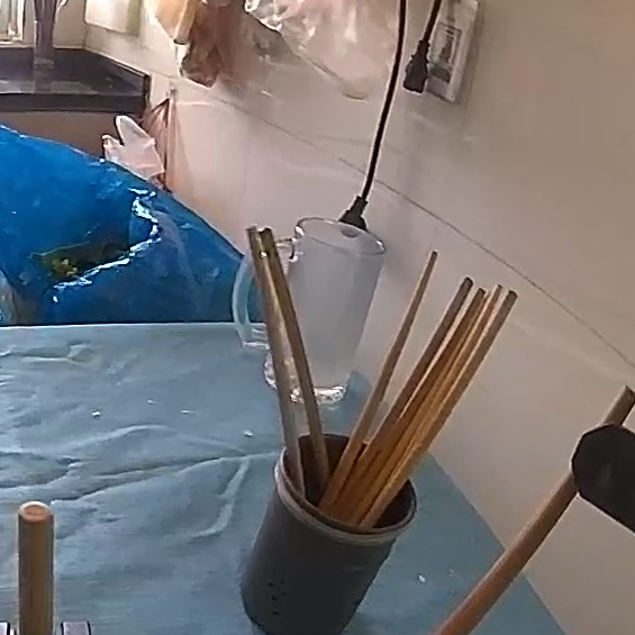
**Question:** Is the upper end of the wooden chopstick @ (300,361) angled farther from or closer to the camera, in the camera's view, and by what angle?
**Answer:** 14 degrees closer to the camera

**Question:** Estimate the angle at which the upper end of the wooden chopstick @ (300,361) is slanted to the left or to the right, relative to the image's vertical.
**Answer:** 13 degrees to the left

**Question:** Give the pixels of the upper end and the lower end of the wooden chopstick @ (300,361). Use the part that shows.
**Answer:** (264,227) and (328,498)

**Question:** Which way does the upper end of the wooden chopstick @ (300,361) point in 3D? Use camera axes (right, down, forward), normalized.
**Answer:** [-0.23, -0.96, -0.17]

